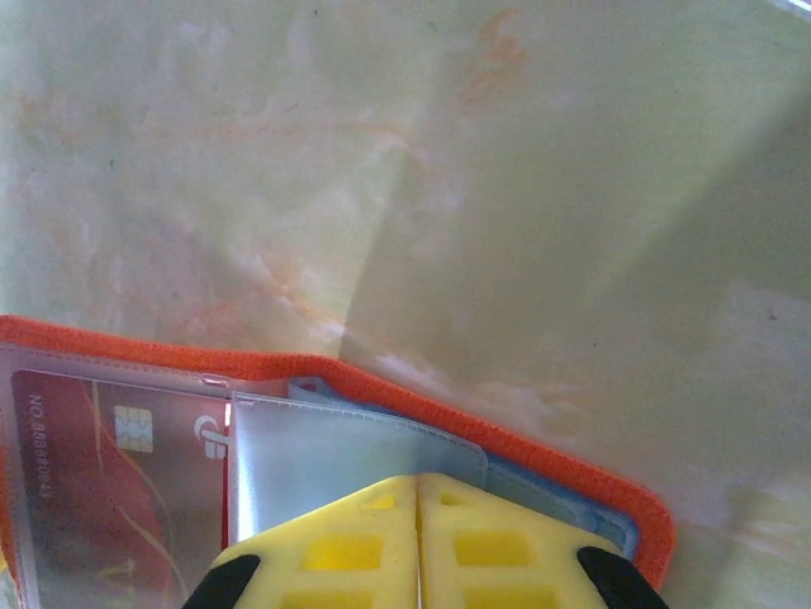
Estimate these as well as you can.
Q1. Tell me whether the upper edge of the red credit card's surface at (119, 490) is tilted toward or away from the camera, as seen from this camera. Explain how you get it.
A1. Normal (right, down, forward): (-0.13, 0.30, -0.95)
Result: toward the camera

